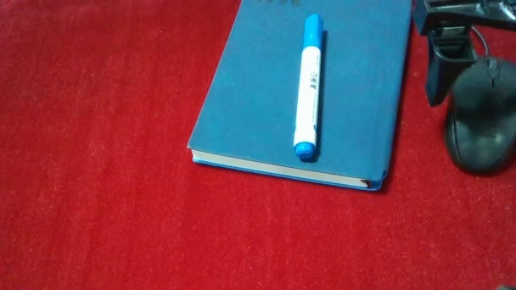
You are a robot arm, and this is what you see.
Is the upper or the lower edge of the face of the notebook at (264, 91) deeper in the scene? Upper
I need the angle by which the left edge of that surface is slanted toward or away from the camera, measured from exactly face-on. Away by 3°
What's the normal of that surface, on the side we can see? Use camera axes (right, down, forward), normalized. (-0.04, -0.59, -0.81)
